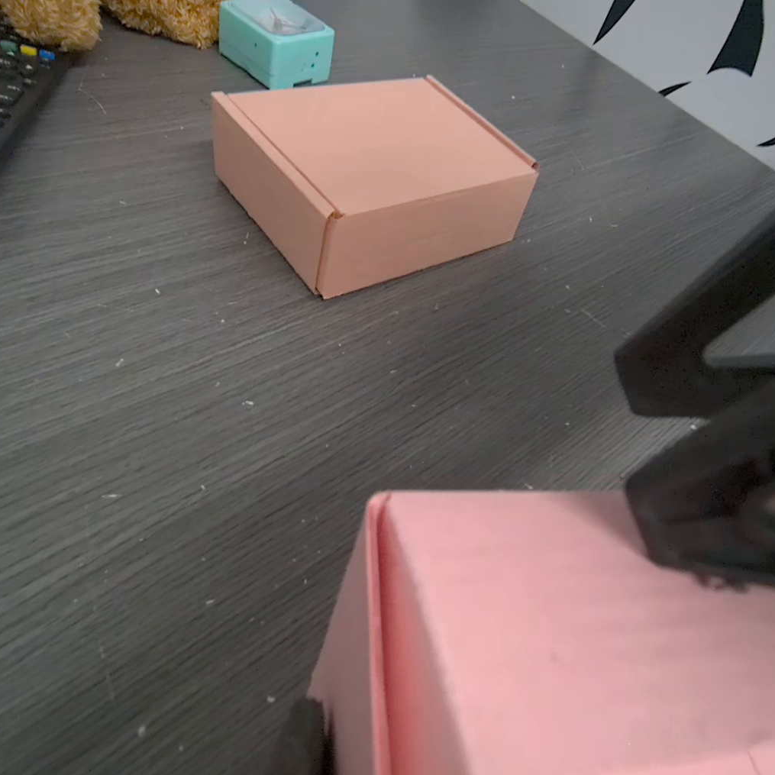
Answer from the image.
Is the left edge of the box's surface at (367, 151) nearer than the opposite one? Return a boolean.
True
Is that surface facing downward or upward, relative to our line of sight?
Upward.
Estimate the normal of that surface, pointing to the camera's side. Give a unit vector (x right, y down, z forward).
(0.28, -0.64, -0.72)
